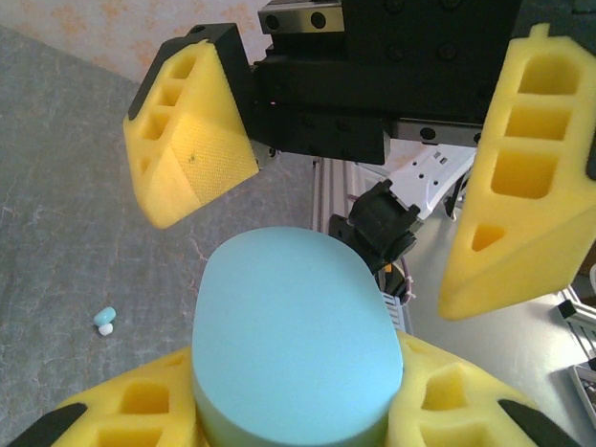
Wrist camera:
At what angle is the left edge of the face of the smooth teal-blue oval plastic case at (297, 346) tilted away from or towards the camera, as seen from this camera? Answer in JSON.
{"direction": "towards", "degrees": 8}
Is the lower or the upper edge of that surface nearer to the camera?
The lower edge
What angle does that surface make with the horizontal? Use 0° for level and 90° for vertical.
19 degrees
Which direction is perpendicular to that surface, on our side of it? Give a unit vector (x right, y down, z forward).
[0.11, -0.79, -0.60]
